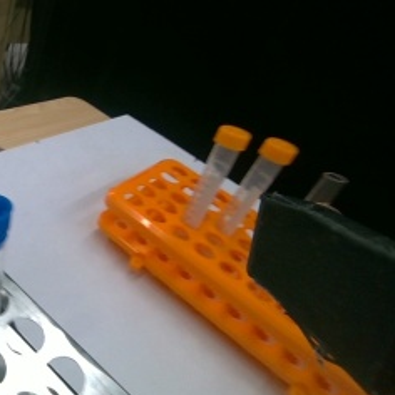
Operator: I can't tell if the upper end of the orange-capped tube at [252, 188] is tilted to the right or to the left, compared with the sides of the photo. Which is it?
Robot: right
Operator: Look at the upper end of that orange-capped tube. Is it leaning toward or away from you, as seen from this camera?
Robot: toward
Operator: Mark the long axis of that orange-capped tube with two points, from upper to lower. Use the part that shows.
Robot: [284, 141] and [222, 232]
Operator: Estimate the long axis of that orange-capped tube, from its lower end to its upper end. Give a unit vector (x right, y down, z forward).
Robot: (0.43, -0.79, -0.44)
